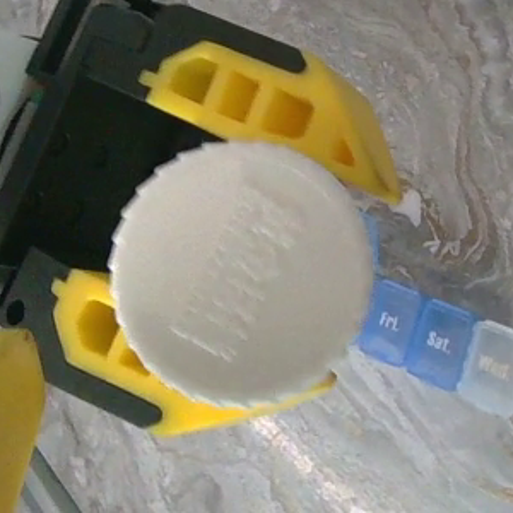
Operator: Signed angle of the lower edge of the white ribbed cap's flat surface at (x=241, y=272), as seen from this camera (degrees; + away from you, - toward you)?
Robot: 3
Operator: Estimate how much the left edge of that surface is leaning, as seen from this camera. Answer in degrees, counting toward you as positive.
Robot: -7
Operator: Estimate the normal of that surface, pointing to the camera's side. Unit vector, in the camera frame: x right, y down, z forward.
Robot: [-0.10, 0.03, -0.99]
